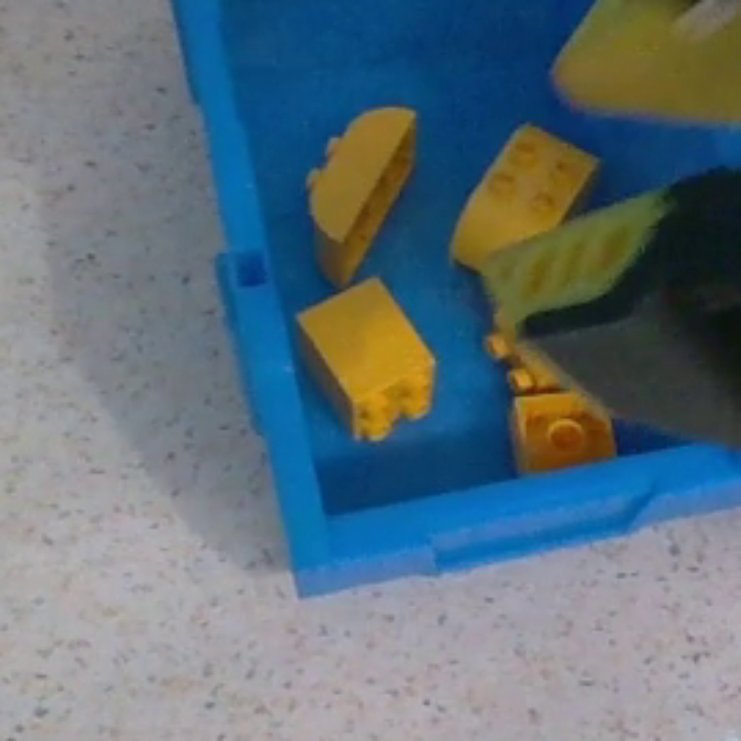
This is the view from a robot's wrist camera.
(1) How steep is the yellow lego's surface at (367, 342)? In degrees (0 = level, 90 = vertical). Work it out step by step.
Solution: Normal (right, down, forward): [0.01, -0.45, -0.89]
Up: [0.00, -0.46, -0.89]
Result: 1°
